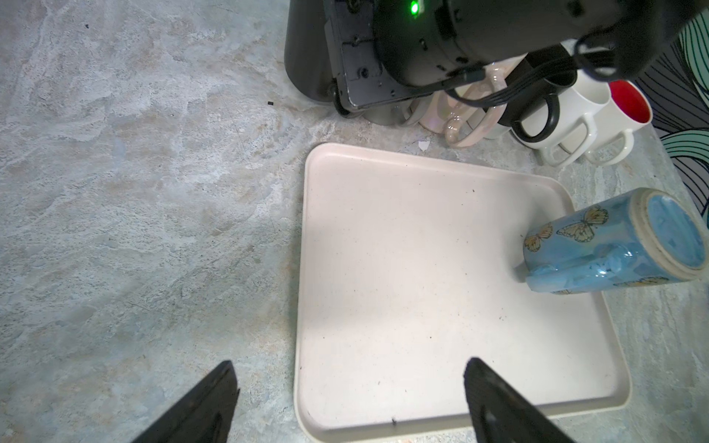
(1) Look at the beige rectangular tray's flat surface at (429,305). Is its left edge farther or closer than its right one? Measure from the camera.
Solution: Closer
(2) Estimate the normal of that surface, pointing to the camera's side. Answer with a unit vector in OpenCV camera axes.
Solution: (0.26, -0.35, -0.90)
